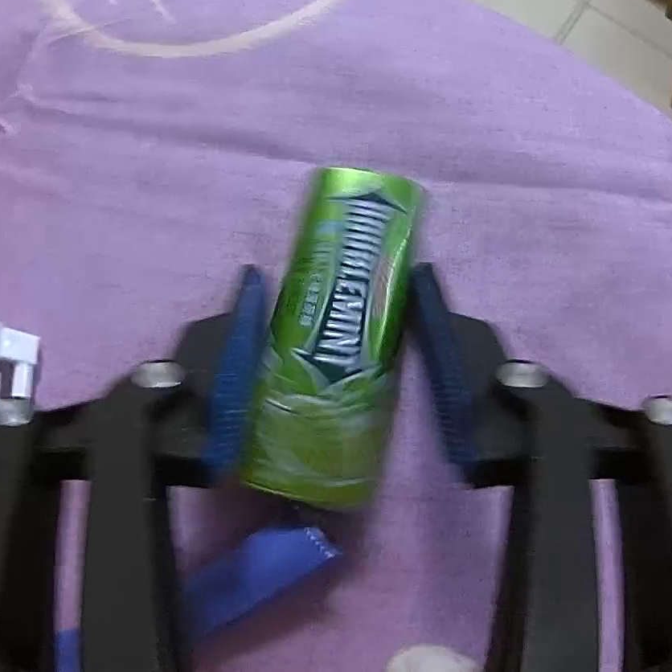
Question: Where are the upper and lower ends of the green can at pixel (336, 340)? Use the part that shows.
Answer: (365, 169) and (304, 507)

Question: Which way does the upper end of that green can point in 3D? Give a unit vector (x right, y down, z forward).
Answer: [0.17, -0.98, 0.14]

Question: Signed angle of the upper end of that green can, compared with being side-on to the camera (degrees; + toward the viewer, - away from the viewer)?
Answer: -8

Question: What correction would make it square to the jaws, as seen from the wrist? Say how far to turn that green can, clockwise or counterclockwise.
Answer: Turn it 13 degrees CCW.

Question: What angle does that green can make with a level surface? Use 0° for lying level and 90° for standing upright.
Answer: 5 degrees.

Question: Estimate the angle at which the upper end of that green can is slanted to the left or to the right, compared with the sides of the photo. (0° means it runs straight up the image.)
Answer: 10 degrees right.

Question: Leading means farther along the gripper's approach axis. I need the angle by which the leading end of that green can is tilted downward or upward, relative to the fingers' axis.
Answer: 48 degrees up.

